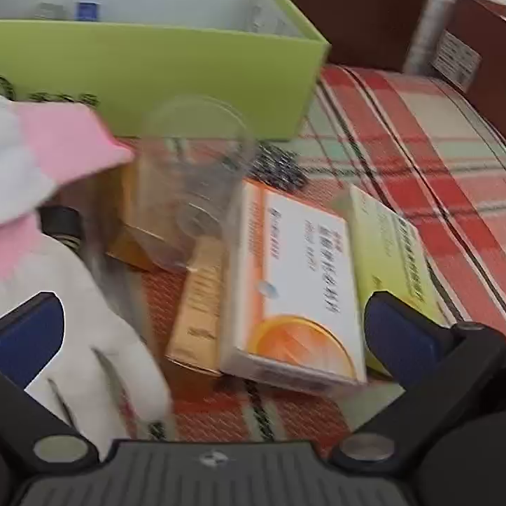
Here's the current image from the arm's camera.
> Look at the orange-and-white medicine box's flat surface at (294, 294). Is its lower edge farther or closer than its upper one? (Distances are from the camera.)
Closer
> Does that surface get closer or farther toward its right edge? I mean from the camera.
Farther
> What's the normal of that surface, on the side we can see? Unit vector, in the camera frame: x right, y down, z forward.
(0.43, -0.61, -0.66)
